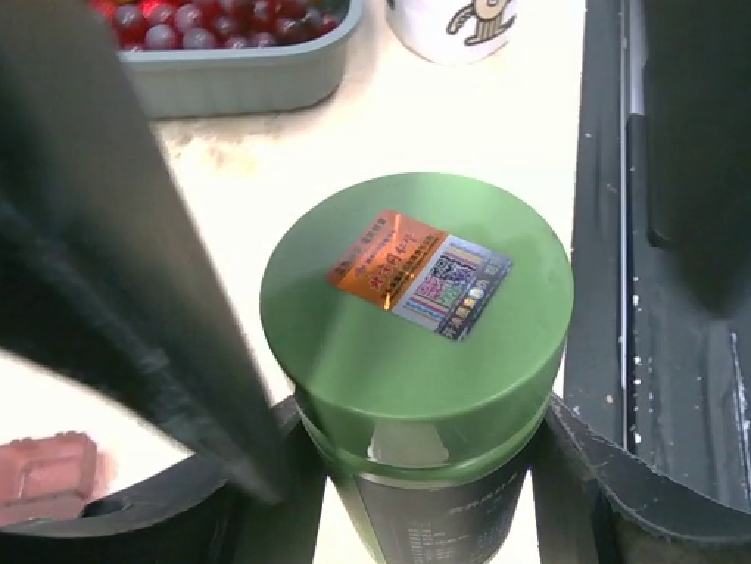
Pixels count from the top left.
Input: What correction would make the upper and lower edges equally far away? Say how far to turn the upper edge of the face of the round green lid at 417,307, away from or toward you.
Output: Turn it toward me by 36°
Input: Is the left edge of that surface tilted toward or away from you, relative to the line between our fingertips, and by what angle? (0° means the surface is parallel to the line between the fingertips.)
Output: Away by 1°
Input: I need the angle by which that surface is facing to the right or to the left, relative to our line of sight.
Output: Left by 4°
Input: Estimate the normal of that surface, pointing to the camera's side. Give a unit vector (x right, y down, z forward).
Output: [-0.12, -0.61, -0.78]
